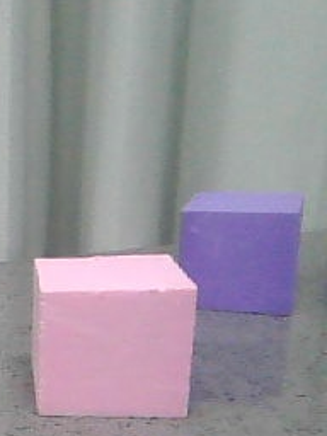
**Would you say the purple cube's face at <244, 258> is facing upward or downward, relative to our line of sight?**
Downward.

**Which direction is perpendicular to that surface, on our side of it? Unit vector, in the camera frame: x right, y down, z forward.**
[-0.17, 0.21, -0.96]

